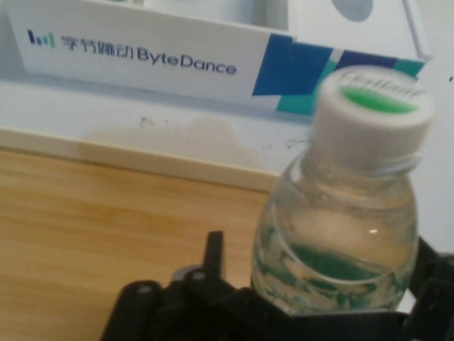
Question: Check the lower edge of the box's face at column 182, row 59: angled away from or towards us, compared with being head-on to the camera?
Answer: away from us

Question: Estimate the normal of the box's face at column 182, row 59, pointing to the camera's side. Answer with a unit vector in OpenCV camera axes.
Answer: x=-0.02, y=0.84, z=-0.55

